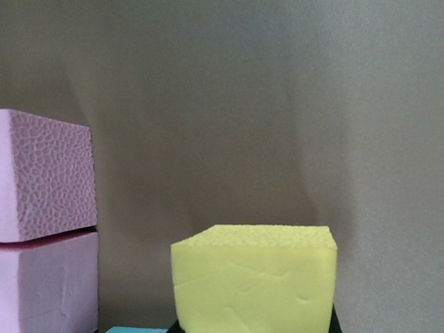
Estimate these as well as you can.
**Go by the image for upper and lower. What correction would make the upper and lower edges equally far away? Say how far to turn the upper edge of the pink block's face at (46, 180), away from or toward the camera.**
turn it toward the camera by 6 degrees

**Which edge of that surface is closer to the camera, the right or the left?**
the left edge

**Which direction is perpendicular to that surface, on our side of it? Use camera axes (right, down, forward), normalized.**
x=0.97, y=-0.06, z=-0.25

